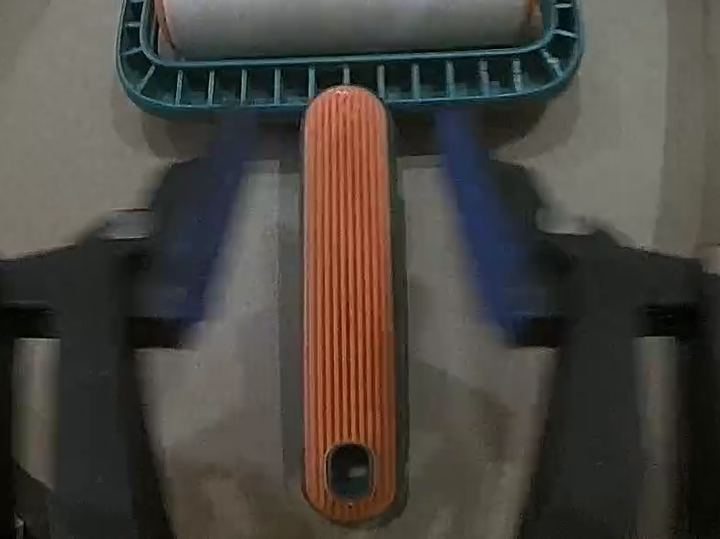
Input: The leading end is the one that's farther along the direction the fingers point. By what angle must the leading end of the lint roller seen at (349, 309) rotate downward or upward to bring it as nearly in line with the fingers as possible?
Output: Turn it downward by 42°
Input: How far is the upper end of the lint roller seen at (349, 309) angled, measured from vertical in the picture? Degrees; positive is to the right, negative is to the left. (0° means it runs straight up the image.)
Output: -1
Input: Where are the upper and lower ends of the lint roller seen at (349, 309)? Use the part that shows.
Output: (347, 86) and (351, 524)
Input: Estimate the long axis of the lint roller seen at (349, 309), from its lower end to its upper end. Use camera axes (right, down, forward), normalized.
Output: (-0.02, -1.00, 0.06)
